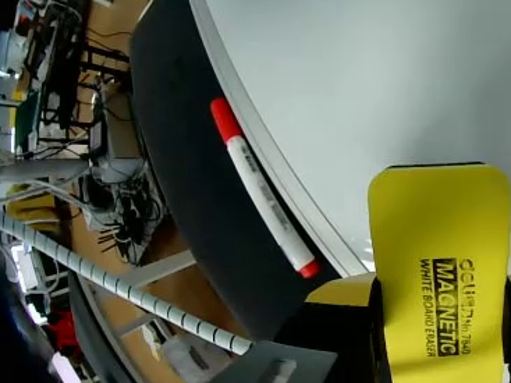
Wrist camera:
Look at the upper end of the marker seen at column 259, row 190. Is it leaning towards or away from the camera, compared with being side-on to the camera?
Away from the camera.
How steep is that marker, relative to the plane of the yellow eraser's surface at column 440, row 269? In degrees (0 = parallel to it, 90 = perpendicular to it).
2 degrees.
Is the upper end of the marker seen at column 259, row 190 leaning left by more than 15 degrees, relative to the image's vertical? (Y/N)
Y
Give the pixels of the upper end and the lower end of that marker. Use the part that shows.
column 216, row 98 and column 313, row 275
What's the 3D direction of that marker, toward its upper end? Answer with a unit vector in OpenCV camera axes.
x=-0.48, y=-0.83, z=0.27
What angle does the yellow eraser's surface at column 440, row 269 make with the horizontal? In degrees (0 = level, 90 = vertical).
4 degrees.
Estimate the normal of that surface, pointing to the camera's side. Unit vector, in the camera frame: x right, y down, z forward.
x=-0.60, y=0.05, z=-0.80
